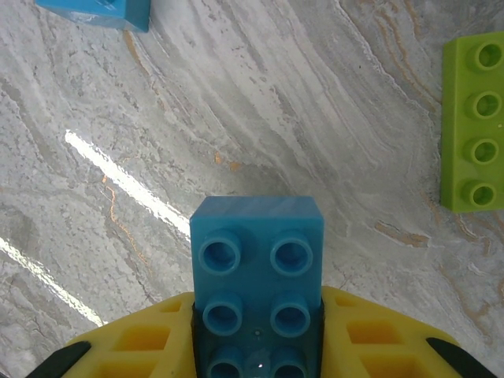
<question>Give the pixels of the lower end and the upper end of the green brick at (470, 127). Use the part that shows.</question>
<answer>(469, 212) and (471, 35)</answer>
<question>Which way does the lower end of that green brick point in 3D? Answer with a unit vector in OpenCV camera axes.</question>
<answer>x=0.14, y=0.97, z=0.21</answer>
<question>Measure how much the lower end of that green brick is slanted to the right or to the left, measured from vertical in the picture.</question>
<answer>to the left by 1 degree</answer>
